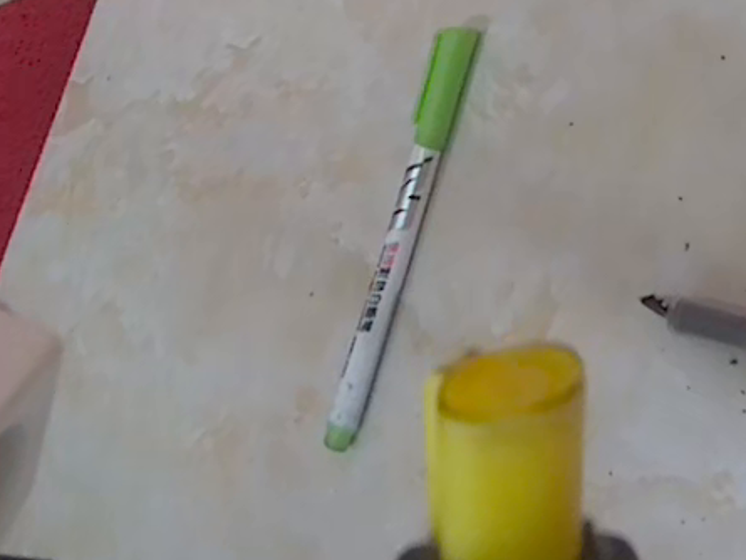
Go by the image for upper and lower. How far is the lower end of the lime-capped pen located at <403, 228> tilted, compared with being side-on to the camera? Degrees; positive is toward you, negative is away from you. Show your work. Ends: lower <336, 450>; upper <465, 25>
Axis, upper to lower (right, down, forward): [-0.30, 0.94, 0.17]
Result: -7
